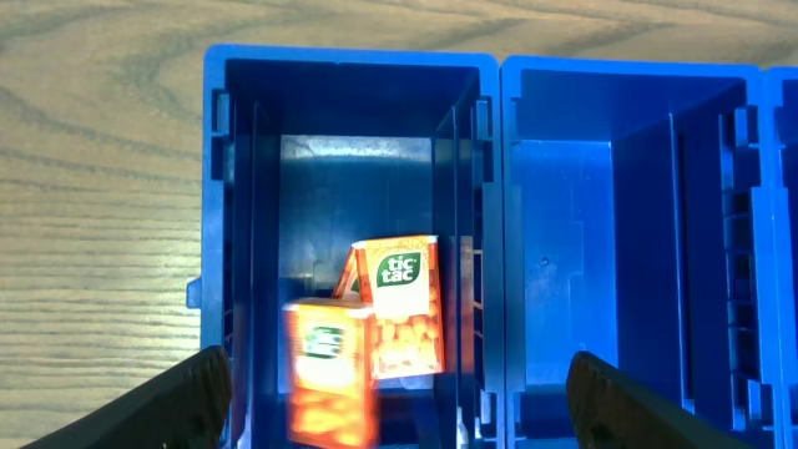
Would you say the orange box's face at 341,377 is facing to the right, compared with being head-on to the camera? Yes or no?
no
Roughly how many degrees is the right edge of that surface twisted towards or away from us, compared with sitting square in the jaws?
5 deg towards
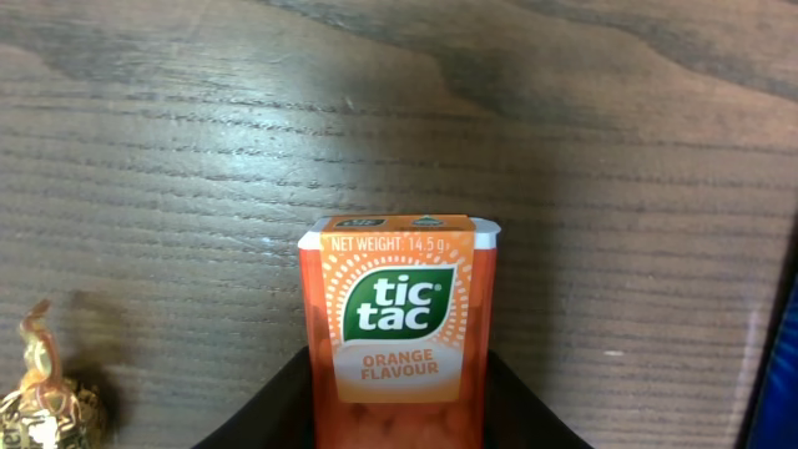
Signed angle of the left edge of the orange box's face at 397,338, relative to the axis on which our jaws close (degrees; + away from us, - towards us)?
-3
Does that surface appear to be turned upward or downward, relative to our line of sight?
down
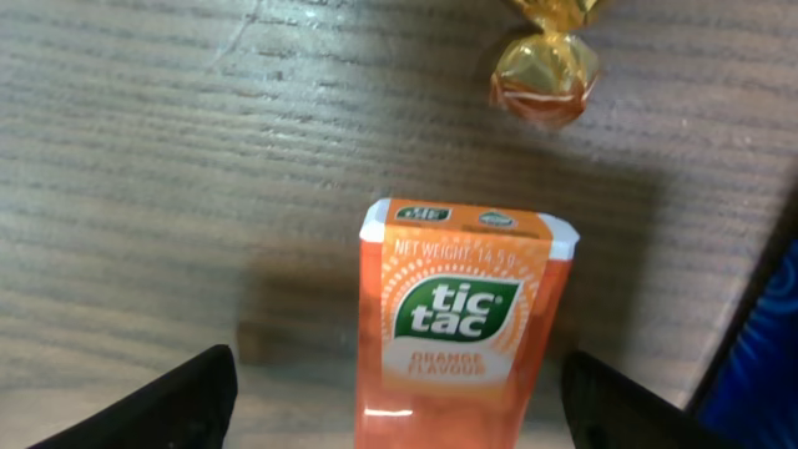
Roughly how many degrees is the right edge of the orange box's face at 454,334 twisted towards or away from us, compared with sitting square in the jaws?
1 deg away
